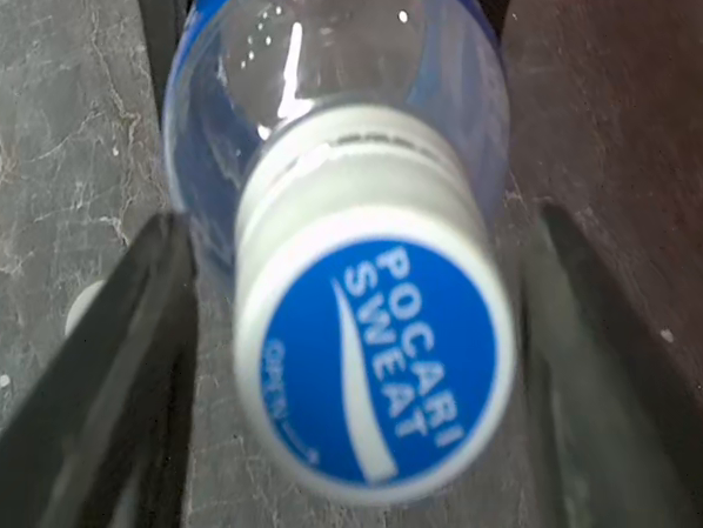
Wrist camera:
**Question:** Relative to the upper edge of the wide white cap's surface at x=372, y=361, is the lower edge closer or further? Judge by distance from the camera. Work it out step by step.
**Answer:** Normal (right, down, forward): (0.05, 0.51, -0.86)
Result: Further

